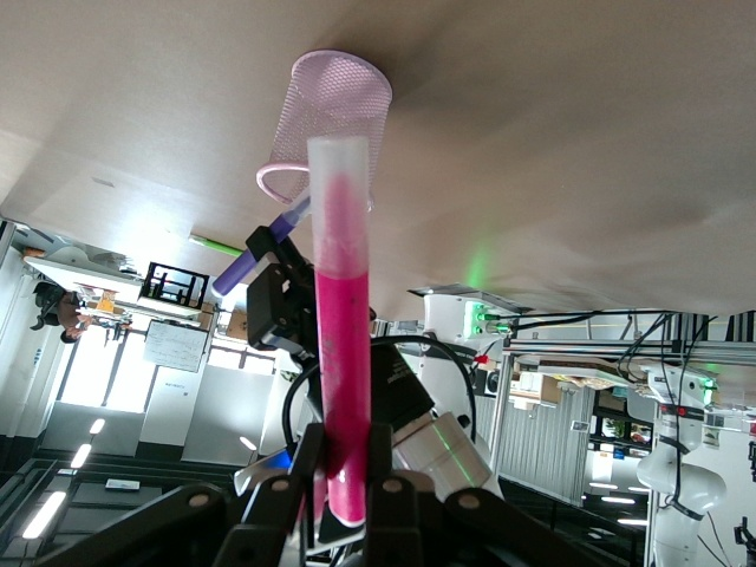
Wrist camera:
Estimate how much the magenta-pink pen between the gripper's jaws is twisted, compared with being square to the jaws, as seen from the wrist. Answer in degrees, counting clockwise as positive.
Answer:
0
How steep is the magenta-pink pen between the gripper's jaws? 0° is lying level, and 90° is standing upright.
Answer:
57 degrees
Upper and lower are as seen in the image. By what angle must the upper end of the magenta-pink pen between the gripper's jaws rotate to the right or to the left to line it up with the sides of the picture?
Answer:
Turn it to the right by 2 degrees
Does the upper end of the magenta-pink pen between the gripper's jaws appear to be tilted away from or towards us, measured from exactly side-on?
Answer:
Towards us
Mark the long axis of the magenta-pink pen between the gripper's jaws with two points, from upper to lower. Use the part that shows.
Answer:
(337, 137) and (350, 525)
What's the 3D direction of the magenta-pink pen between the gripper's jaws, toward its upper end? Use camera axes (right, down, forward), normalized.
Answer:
(-0.01, -0.94, -0.33)
